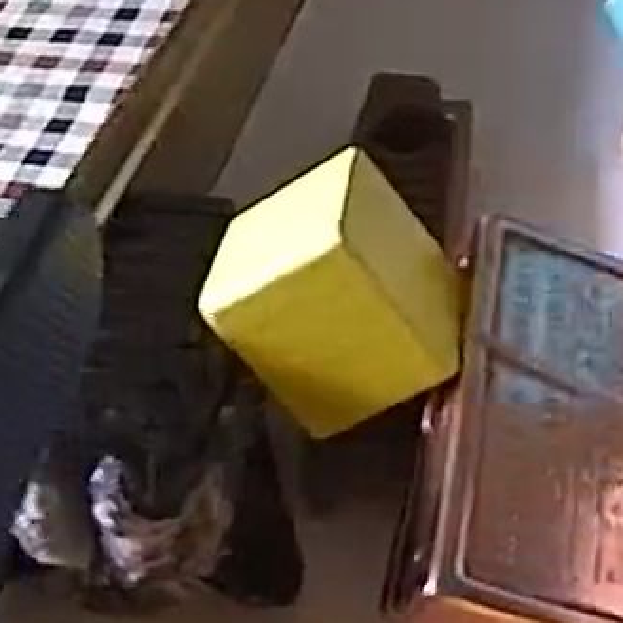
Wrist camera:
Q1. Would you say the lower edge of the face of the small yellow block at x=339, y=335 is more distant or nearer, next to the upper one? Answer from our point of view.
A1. More distant.

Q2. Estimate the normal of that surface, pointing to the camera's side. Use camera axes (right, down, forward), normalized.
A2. (-0.07, 0.59, -0.80)

